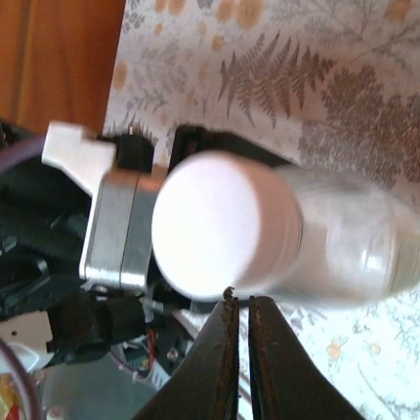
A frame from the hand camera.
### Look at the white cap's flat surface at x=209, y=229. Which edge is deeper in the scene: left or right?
left

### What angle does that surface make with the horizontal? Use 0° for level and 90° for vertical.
13 degrees

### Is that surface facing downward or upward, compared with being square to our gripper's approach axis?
up

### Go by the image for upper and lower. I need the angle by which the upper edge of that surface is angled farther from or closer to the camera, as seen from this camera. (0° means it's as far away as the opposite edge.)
0 degrees

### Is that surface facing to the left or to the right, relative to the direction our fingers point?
left

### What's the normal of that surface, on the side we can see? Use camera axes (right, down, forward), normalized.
x=-0.58, y=-0.04, z=-0.81

